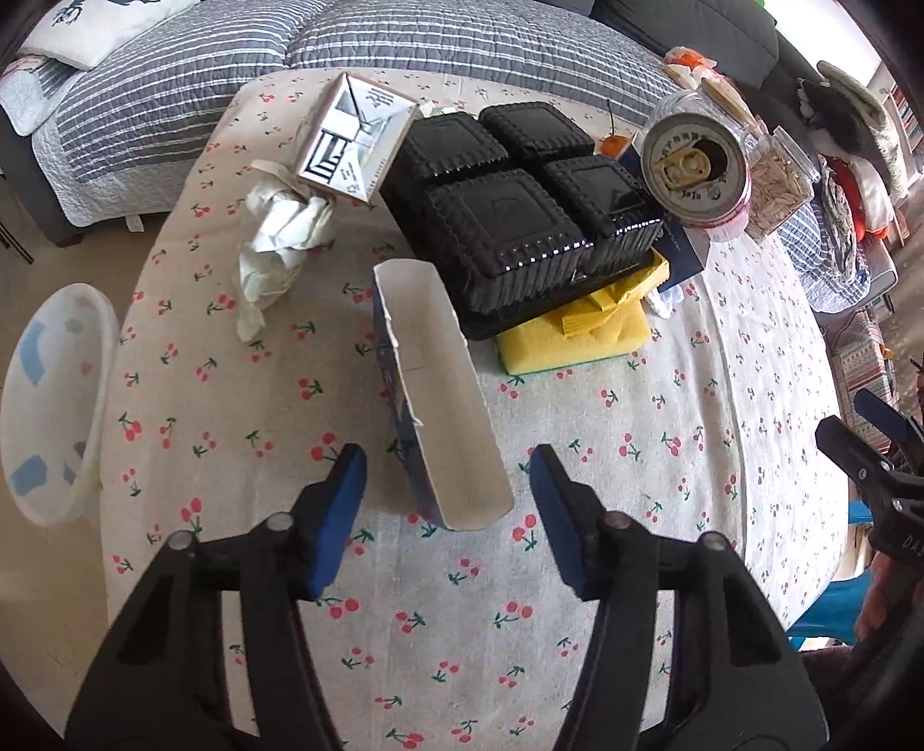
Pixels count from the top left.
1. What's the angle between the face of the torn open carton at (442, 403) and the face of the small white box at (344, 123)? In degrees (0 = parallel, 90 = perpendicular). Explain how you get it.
Normal (right, down, forward): [0.26, -0.34, -0.91]
Other normal: [0.46, 0.60, -0.65]
Result: 60°
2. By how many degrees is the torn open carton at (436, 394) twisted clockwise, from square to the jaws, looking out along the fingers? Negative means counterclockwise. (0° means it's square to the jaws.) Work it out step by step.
Ends: upper (399, 257); lower (475, 531)
Axis, lower to upper (right, down, forward): [-0.28, -0.92, 0.26]
Fingers: [-0.05, -0.30, 0.95]
Result: -19
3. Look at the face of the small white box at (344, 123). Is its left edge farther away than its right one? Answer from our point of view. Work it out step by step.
Normal (right, down, forward): [0.46, 0.60, -0.65]
Result: no
